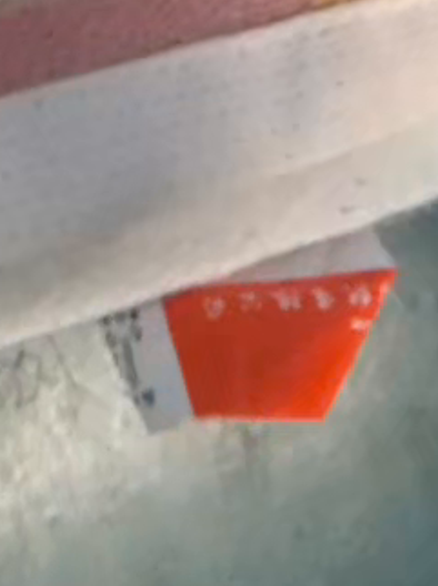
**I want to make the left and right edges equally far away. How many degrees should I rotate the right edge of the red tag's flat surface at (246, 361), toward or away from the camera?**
Turn it toward the camera by 14 degrees

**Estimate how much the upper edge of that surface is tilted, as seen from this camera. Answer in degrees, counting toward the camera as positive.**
28

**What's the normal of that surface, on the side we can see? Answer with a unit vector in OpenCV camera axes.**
[0.20, 0.42, -0.89]

